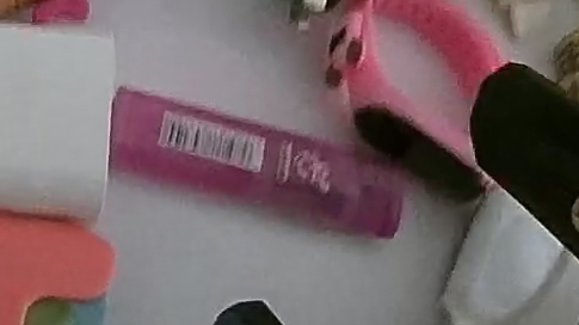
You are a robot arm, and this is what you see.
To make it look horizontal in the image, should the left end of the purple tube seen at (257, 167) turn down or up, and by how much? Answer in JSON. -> {"turn": "down", "degrees": 16}
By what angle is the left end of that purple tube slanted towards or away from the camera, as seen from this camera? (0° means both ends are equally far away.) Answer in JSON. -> {"direction": "towards", "degrees": 17}
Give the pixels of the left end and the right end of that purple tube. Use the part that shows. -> (107, 125) and (404, 209)
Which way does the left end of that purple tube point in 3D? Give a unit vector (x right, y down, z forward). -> [-0.91, -0.26, -0.32]
